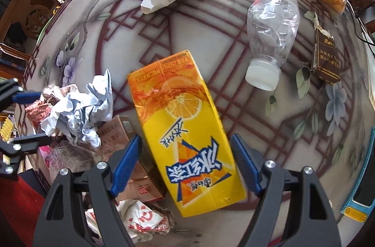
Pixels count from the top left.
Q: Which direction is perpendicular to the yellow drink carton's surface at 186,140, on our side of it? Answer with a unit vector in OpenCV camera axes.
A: [-0.10, 0.03, -0.99]
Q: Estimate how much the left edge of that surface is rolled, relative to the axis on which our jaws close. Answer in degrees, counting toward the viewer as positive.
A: -6
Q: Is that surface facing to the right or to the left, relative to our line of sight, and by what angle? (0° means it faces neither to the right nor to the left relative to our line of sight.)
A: 7 degrees to the left
